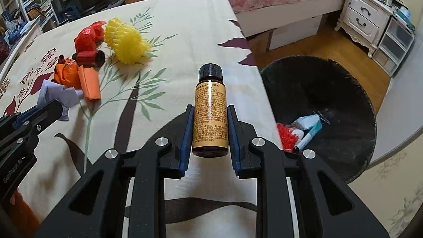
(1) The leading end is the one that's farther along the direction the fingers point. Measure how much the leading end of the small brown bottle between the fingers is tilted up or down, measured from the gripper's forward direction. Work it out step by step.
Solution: Ends: upper column 211, row 63; lower column 208, row 157
Axis, lower to upper (right, down, forward): x=0.02, y=-0.91, z=0.40
Fingers: x=0.00, y=-0.53, z=0.85
Result: 34° up
